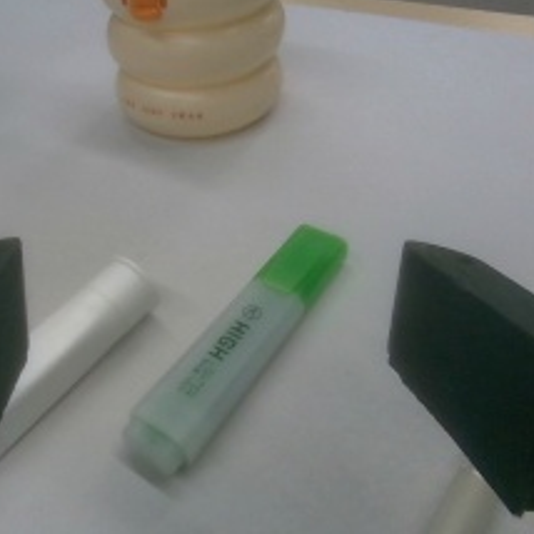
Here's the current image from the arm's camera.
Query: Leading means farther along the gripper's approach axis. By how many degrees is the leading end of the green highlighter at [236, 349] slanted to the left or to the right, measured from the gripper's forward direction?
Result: 42 deg to the right
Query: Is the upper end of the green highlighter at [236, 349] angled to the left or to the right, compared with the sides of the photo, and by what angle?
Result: 39 deg to the right
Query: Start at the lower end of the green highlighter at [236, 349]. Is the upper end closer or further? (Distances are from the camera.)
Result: further
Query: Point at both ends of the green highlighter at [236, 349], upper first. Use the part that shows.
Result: [332, 232] and [137, 471]
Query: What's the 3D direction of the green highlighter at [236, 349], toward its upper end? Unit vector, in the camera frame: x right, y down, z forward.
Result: [0.51, -0.58, 0.64]
